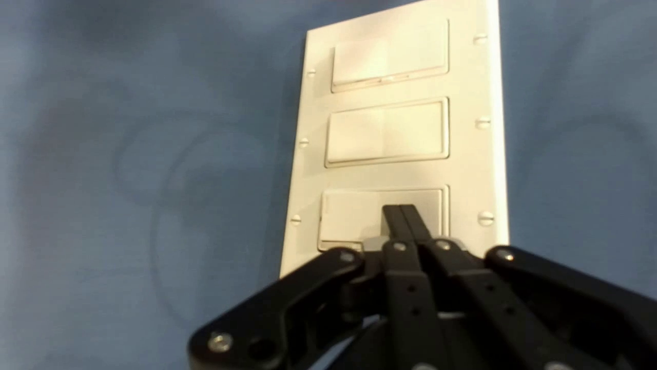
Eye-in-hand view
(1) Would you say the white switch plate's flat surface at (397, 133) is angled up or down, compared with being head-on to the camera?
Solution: up
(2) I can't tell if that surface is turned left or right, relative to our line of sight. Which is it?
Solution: left
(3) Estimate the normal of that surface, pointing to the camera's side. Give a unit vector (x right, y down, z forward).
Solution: [-0.41, -0.28, -0.86]
